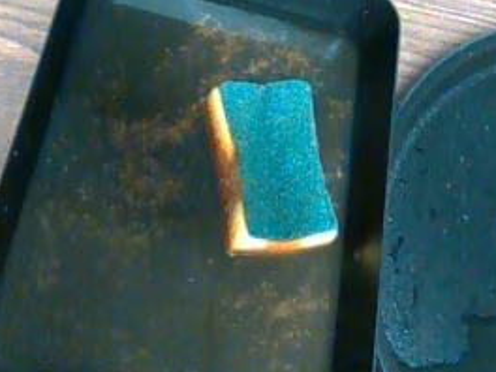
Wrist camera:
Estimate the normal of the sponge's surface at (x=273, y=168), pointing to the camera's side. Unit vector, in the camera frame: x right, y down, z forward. (0.27, -0.36, -0.89)
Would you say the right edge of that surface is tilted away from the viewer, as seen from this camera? yes
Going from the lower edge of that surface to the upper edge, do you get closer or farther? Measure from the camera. farther
